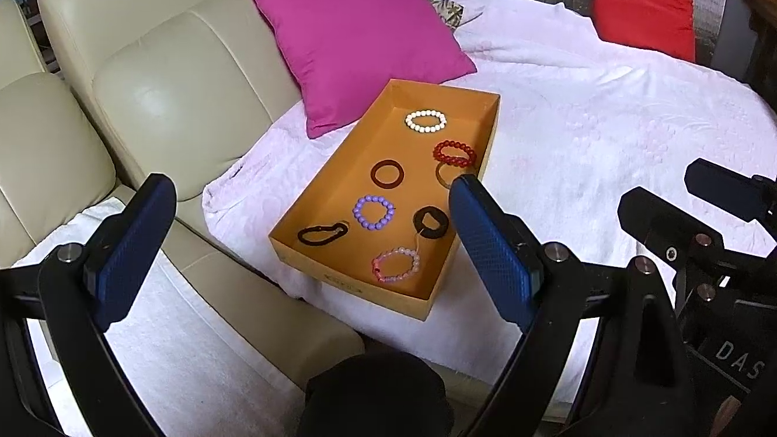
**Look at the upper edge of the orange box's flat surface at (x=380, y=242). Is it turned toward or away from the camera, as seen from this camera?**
Away.

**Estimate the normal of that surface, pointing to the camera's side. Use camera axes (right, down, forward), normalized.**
(-0.01, -0.59, -0.80)

